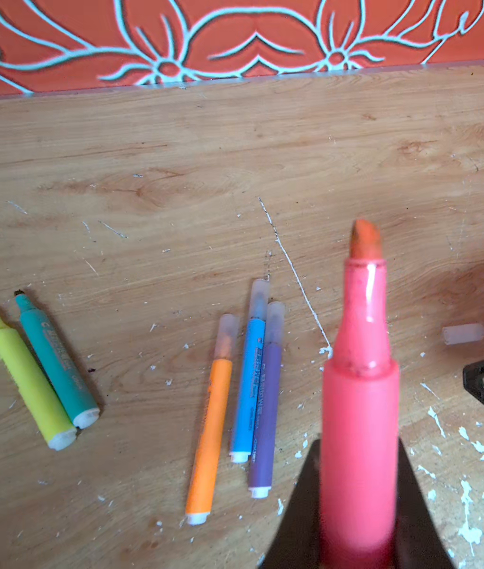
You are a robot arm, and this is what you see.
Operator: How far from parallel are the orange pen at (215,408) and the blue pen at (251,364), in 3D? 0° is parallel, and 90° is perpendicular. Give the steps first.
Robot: Ends: upper (230,314); lower (196,524)
Axis, lower to upper (right, down, forward): x=0.13, y=-0.88, z=0.45
Other ends: upper (260,279); lower (240,463)
Other axis, lower to upper: x=0.13, y=-0.88, z=0.46
Result: 1°.
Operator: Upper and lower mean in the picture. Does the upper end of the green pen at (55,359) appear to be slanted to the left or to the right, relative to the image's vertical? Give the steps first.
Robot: Ends: upper (17,290); lower (90,425)
Result: Left.
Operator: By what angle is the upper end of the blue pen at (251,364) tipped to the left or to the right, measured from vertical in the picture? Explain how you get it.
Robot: Ends: upper (260,279); lower (240,463)
Result: Right by 6°.
